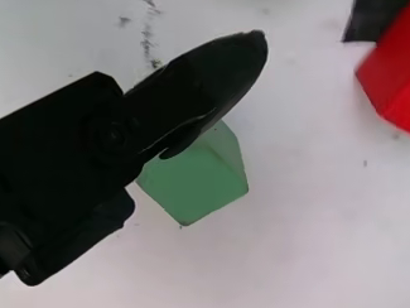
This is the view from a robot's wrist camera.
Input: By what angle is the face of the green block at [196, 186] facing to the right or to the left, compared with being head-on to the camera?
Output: 4 deg right
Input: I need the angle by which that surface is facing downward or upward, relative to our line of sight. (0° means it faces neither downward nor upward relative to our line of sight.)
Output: 45 deg down
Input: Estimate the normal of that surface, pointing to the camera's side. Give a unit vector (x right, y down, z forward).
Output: x=0.06, y=0.66, z=-0.75
